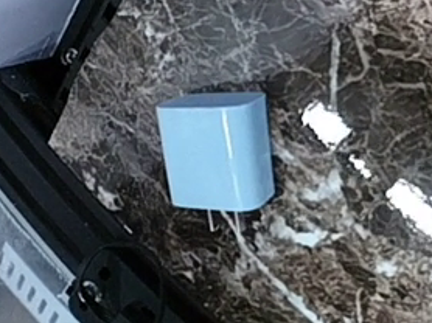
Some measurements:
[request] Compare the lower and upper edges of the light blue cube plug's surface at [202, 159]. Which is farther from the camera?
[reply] Lower.
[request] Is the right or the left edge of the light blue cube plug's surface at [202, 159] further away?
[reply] Left.
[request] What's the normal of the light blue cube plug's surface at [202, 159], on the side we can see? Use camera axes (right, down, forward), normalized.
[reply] (-0.48, 0.31, -0.82)
